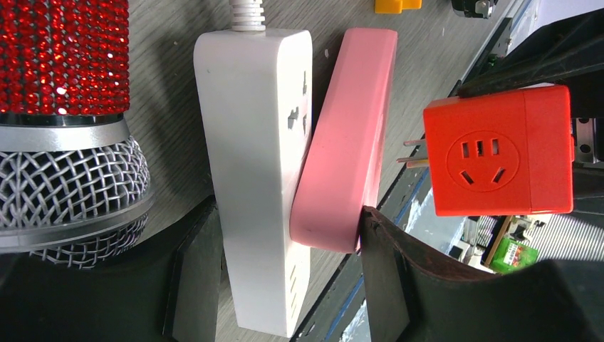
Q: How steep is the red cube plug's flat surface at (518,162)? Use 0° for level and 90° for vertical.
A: 75°
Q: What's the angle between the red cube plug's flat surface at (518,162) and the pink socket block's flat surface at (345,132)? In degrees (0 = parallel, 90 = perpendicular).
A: 47°
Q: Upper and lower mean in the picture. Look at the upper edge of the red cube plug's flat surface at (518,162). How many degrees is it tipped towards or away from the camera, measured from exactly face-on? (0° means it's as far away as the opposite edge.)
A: 15° towards the camera
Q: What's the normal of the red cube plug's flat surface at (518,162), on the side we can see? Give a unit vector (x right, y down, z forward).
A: [-0.46, 0.27, -0.85]
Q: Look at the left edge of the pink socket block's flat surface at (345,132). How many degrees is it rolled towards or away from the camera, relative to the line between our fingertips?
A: 7° away from the camera
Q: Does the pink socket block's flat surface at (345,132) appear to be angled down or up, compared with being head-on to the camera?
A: Up
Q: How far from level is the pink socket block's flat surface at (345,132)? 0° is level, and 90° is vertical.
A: 72°
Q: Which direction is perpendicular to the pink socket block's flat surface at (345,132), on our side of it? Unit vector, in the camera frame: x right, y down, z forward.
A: [-0.11, -0.45, -0.89]
